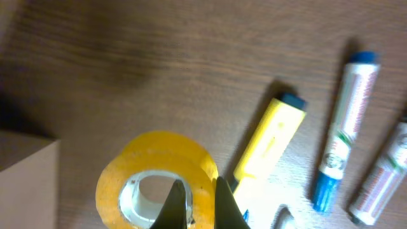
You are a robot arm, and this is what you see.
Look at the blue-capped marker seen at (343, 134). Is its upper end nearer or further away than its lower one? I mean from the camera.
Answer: nearer
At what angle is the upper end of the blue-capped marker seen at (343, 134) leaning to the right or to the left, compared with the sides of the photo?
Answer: right by 18°
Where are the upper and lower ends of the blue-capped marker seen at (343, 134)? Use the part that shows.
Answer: (369, 51) and (317, 211)
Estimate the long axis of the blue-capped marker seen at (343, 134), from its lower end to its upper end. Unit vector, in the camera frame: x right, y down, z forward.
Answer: (0.12, -0.95, -0.27)
